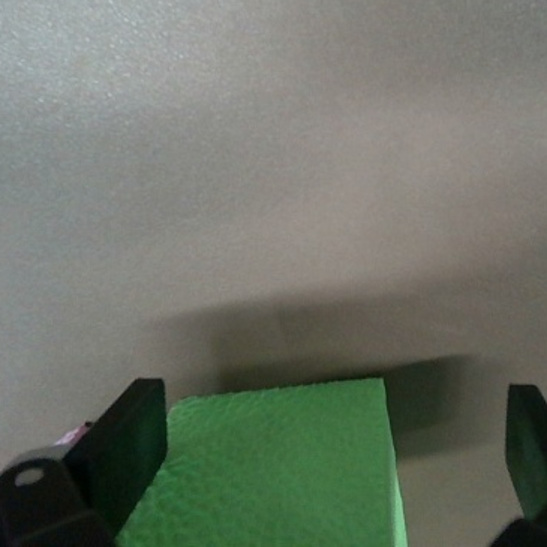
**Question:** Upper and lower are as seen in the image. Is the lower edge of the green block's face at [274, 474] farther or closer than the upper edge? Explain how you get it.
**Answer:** Normal (right, down, forward): x=-0.13, y=-0.92, z=-0.38
Result: closer

